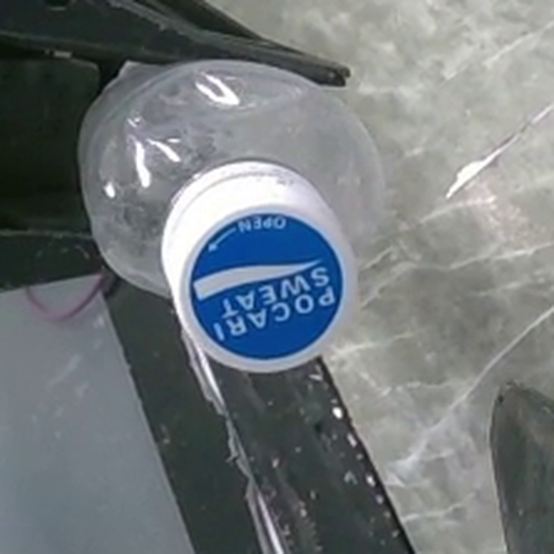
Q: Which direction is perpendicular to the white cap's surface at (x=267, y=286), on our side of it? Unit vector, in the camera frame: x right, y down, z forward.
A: [0.09, 0.27, -0.96]
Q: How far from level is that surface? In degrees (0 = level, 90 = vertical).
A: 53°.
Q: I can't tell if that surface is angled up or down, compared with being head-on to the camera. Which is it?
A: Down.
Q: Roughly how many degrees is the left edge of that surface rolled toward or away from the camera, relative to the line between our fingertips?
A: 4° toward.
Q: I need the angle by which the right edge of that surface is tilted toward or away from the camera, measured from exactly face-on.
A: 5° away.
